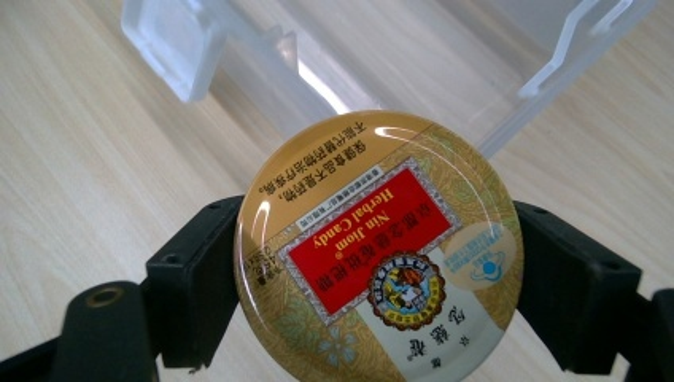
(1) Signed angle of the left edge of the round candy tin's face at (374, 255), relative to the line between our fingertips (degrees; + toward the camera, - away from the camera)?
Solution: -1
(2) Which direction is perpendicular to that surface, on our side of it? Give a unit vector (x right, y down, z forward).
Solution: x=0.00, y=-0.14, z=-0.99
